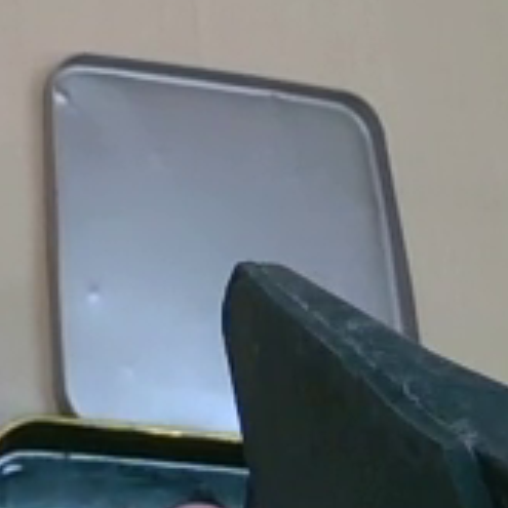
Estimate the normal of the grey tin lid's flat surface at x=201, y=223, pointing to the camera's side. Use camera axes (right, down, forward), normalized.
[0.50, -0.32, -0.81]
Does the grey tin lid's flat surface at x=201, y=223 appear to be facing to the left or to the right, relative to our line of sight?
right
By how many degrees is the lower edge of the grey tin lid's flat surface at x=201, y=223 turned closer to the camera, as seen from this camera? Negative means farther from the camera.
22
